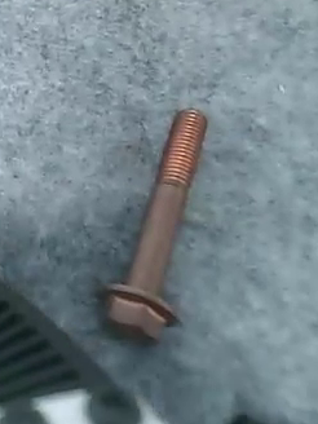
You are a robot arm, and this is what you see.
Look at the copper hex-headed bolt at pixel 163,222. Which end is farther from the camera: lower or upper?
Upper
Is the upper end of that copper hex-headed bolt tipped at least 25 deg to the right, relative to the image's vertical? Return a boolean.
False
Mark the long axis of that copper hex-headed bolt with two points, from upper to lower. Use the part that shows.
194,110 and 131,335
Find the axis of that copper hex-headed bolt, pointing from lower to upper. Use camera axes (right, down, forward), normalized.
[0.24, -0.83, 0.50]
